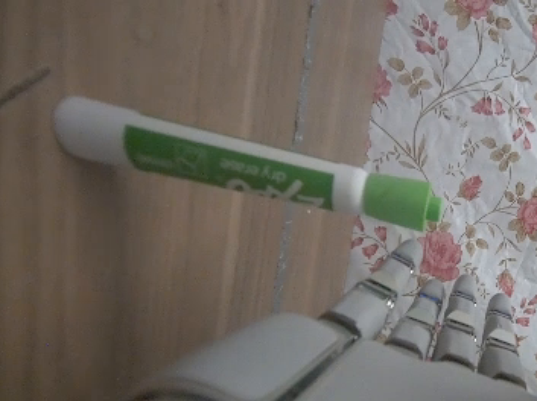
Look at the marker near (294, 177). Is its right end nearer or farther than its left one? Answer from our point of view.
nearer
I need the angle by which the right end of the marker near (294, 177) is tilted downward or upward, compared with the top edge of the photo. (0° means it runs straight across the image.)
down by 13°
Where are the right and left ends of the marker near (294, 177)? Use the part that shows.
(441, 209) and (54, 123)
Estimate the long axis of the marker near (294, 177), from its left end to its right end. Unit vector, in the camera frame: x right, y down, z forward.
(0.92, 0.14, -0.37)
